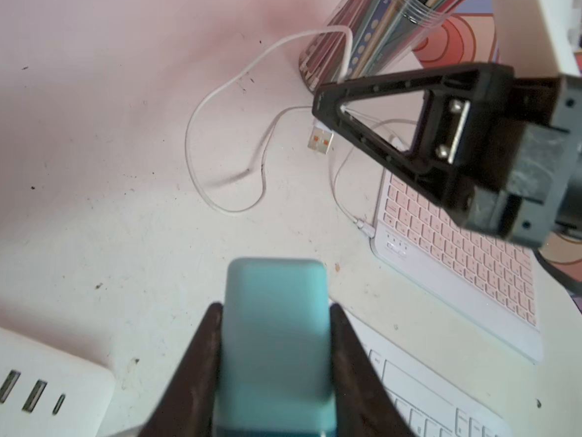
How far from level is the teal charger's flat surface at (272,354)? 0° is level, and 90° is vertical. 24 degrees
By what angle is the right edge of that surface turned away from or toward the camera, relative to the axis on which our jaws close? away by 1 degree
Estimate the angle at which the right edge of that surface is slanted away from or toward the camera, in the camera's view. away by 1 degree
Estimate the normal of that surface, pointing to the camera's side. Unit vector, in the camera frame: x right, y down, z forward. x=0.07, y=-0.27, z=-0.96
